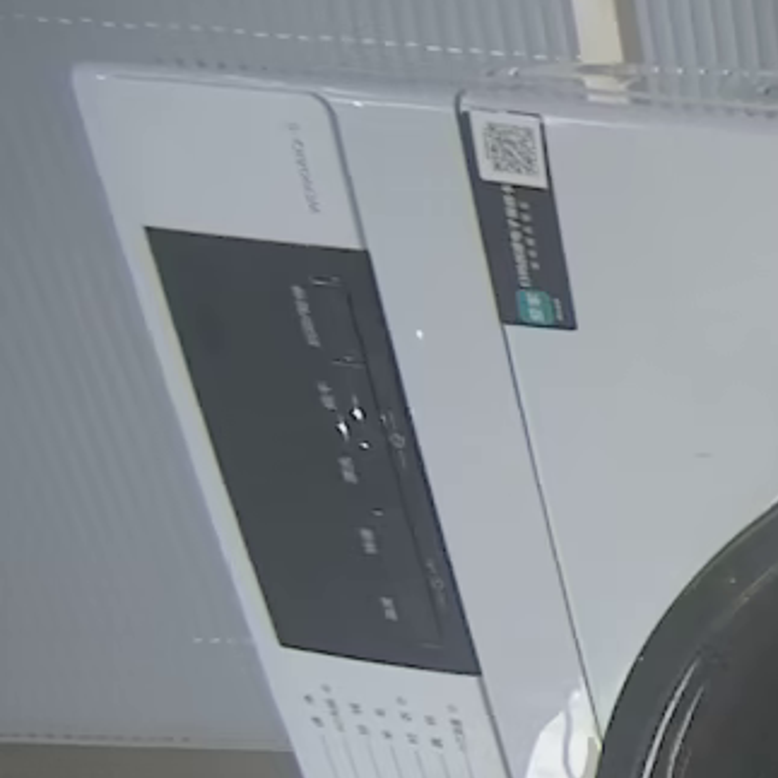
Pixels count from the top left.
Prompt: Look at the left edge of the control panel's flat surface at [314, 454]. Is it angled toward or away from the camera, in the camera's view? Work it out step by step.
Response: Normal (right, down, forward): [-0.64, 0.29, -0.71]
Result: Away from the camera

